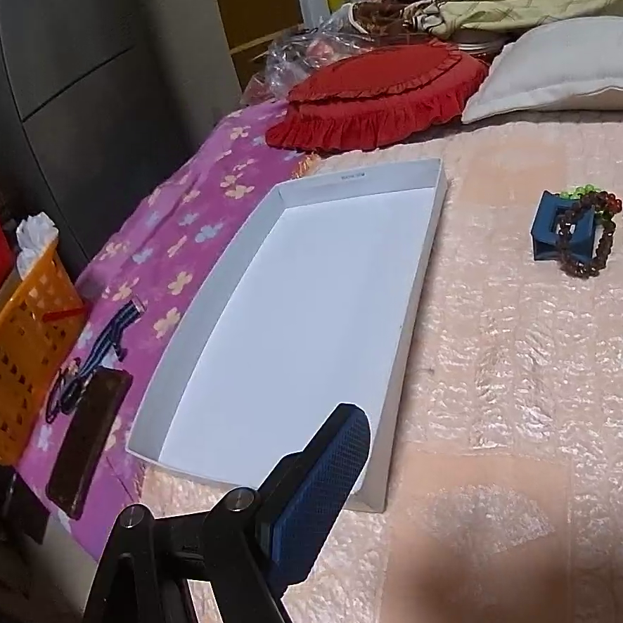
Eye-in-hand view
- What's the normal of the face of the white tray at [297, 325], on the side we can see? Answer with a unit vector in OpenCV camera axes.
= [-0.40, -0.68, -0.61]
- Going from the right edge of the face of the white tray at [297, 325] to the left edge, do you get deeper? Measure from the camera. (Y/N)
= Y
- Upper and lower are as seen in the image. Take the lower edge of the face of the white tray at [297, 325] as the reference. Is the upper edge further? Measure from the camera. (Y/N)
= Y
